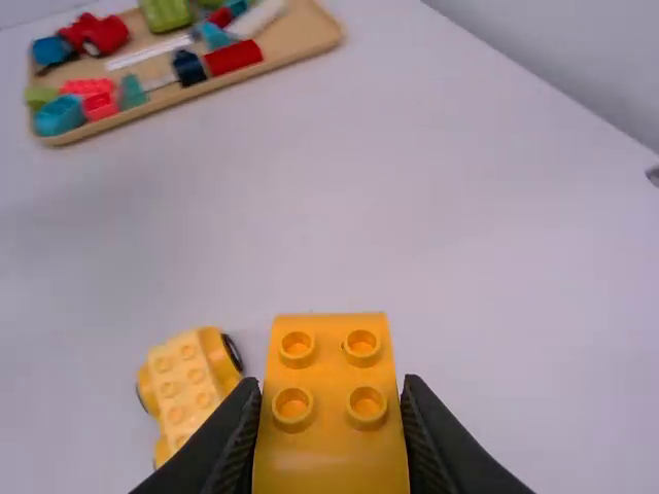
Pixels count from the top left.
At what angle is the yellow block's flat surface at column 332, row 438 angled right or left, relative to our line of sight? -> 0 degrees.
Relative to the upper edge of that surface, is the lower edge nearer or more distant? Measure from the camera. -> Nearer.
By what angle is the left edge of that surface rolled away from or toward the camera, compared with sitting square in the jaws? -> 0 degrees.
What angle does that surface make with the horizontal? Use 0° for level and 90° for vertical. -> 12 degrees.
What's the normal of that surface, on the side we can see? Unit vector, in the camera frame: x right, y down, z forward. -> x=-0.01, y=-0.72, z=-0.70
